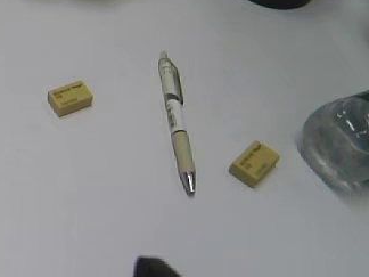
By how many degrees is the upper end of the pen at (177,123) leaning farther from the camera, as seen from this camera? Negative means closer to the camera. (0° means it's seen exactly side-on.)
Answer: 41
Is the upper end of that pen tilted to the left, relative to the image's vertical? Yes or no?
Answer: Yes
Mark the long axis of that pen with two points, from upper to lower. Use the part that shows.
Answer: (164,51) and (190,195)
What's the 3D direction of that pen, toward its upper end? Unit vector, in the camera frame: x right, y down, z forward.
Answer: [-0.14, -0.77, 0.62]
